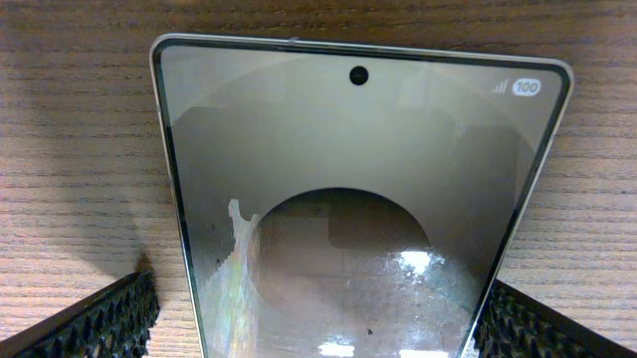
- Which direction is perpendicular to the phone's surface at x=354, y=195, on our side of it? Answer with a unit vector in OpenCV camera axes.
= (-0.04, 0.46, -0.89)
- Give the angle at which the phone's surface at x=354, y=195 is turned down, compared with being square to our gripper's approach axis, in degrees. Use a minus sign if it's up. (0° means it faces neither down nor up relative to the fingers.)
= 1
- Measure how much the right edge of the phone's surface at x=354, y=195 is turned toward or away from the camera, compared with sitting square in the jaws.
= 2 deg toward the camera.
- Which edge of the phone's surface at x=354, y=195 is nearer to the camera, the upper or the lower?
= The upper edge.
